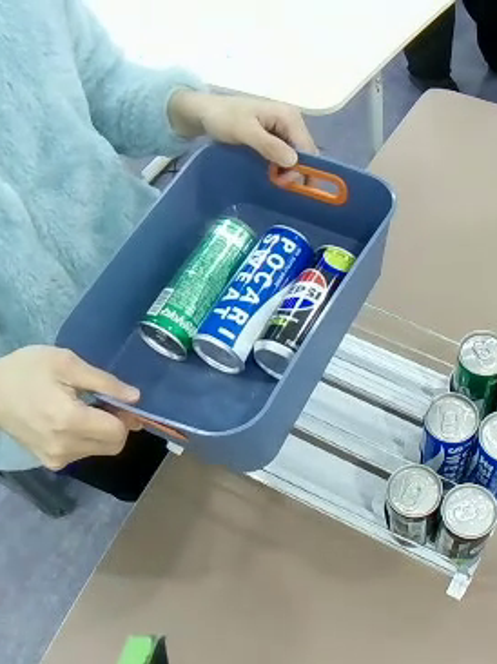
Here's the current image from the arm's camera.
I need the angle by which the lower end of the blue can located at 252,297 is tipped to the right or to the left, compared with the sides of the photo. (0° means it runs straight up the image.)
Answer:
left by 33 degrees
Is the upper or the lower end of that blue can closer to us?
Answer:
lower
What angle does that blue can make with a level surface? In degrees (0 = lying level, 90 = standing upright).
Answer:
4 degrees
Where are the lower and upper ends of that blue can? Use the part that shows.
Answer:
209,365 and 295,230
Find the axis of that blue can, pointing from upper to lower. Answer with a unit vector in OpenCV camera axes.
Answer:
x=-0.49, y=0.80, z=-0.34
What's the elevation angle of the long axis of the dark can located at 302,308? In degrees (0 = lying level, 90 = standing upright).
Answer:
1 degree
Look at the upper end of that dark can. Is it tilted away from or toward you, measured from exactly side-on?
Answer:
away
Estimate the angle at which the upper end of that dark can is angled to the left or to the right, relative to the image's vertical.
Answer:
right by 33 degrees
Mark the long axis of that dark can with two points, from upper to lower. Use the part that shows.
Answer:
342,247 and 262,369
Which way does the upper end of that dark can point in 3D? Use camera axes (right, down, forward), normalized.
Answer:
x=0.51, y=-0.76, z=0.41
